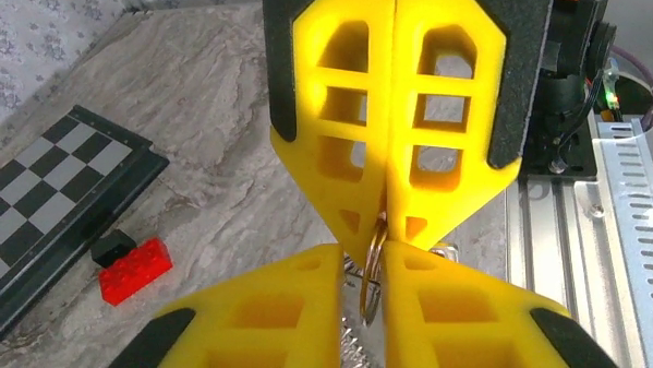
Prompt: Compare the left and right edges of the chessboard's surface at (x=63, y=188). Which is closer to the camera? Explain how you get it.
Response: Normal (right, down, forward): x=-0.26, y=-0.54, z=-0.80
Result: Right.

